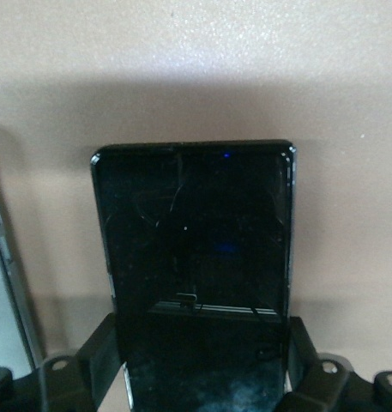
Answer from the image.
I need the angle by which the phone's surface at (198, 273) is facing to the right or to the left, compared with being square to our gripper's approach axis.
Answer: Left by 4 deg
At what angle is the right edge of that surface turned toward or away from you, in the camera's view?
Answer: Toward by 10 deg
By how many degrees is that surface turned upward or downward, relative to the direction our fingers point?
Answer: Down by 11 deg
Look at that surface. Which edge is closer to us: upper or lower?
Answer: Upper
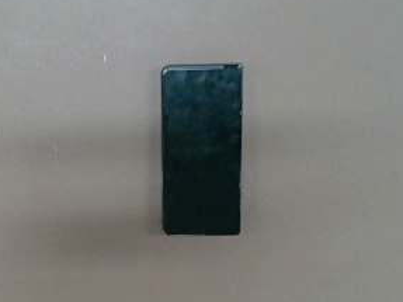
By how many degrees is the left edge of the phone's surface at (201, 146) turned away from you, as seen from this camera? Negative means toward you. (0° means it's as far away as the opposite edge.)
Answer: -8
